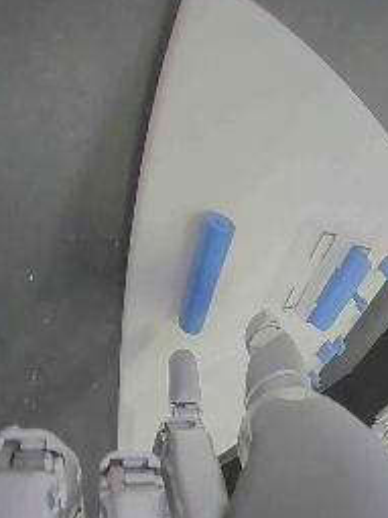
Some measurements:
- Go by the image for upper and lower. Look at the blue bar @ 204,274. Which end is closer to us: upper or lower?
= The upper end.
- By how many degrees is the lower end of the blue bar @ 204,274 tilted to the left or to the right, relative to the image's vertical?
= To the left by 16 degrees.
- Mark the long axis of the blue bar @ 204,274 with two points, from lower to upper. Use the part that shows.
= 188,332 and 222,215
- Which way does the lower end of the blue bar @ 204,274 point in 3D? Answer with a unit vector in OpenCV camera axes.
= [-0.26, 0.84, 0.48]
